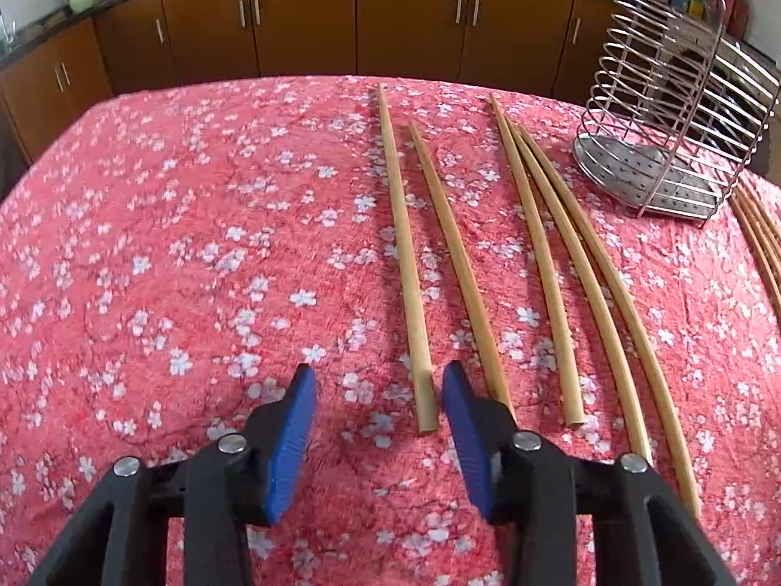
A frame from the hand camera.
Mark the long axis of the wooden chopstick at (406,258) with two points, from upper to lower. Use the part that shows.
(379,85) and (429,432)
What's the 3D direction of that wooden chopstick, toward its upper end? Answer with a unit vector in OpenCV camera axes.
(-0.08, -0.81, 0.58)
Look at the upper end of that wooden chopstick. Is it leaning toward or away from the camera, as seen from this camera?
Away
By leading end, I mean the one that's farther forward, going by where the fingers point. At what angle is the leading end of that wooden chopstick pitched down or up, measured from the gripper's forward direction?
Up by 37 degrees
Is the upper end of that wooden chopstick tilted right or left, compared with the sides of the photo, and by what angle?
Left by 8 degrees
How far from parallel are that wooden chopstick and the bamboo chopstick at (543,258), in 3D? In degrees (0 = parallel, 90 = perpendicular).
9 degrees
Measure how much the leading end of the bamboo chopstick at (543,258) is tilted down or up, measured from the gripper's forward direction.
Up by 37 degrees
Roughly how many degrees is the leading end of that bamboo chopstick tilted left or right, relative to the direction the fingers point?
Right by 6 degrees
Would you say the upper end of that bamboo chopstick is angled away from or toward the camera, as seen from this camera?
Away
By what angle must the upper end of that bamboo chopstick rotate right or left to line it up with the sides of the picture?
Turn it right by 14 degrees
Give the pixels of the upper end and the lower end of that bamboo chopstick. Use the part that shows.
(490,95) and (574,426)
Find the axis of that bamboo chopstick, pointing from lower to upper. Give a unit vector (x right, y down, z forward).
(0.07, -0.81, 0.59)
